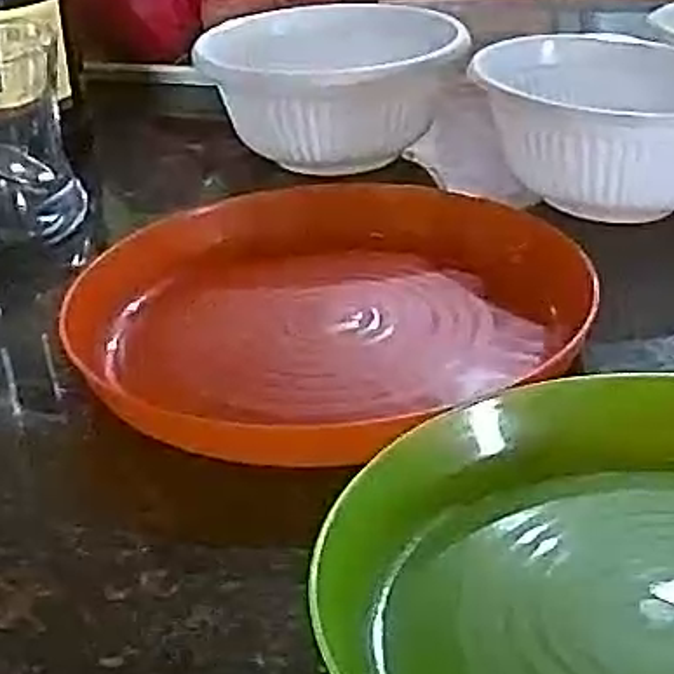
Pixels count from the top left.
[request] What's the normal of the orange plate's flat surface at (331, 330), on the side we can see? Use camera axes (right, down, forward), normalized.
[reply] x=-0.08, y=-0.87, z=-0.48
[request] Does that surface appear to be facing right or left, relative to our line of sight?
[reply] left
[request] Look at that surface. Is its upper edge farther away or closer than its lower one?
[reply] farther away
